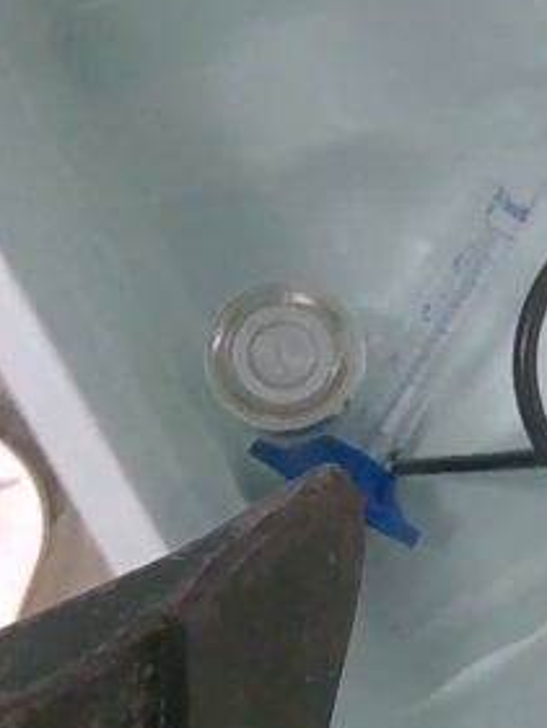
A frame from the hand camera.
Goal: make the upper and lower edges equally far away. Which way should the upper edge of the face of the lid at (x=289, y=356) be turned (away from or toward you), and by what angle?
Turn it away from me by 4°.

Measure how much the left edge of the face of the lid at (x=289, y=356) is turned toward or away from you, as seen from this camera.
Away by 6°.

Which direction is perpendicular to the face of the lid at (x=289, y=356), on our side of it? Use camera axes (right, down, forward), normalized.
(-0.12, 0.08, -0.99)

